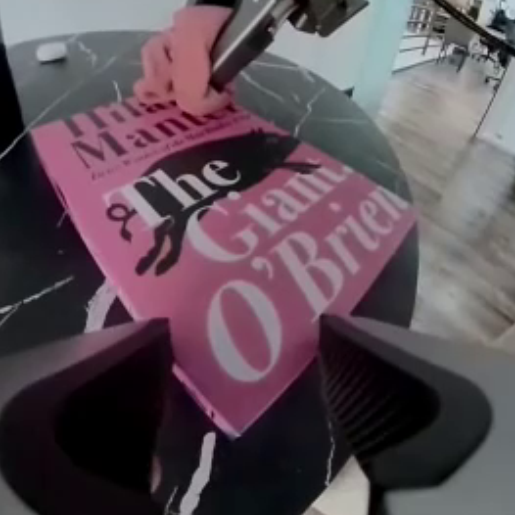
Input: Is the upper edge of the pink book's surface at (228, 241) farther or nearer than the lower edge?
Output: Farther.
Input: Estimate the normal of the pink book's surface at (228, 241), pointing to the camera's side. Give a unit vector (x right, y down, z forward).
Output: (0.12, -0.57, -0.81)
